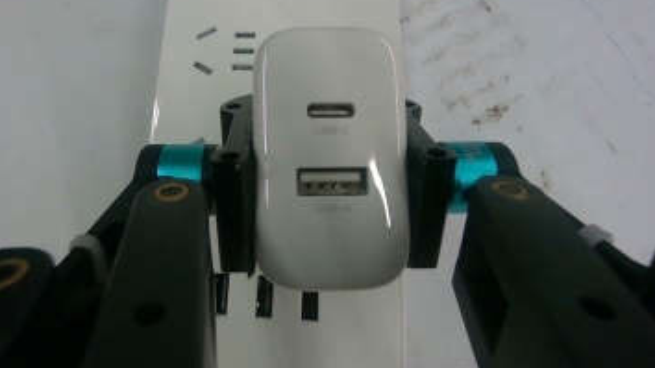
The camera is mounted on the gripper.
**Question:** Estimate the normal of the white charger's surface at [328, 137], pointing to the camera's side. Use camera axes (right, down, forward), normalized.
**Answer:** (0.09, -0.14, -0.99)

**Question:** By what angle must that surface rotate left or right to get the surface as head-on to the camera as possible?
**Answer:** Turn it left by 5°

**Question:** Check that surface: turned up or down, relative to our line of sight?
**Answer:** Up

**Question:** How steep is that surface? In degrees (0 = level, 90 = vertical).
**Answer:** 3°

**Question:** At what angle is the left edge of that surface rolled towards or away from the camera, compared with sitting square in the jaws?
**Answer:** Away by 1°

